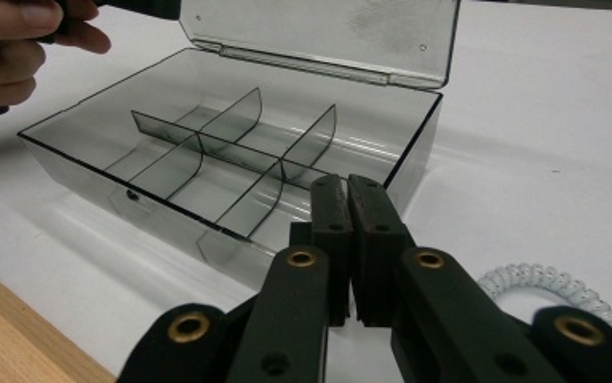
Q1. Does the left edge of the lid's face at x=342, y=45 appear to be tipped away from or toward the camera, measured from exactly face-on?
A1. away from the camera

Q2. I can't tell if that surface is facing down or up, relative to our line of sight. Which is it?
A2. down

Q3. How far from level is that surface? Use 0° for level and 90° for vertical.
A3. 85 degrees

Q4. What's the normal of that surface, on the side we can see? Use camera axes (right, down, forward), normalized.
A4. x=-0.49, y=0.68, z=-0.55

